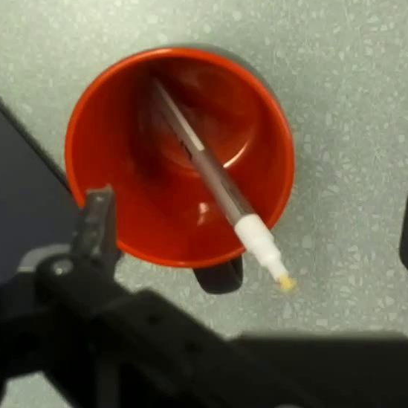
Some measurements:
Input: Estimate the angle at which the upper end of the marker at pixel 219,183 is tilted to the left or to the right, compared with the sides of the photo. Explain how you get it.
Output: Ends: upper 150,83; lower 291,289
Result: 34° left
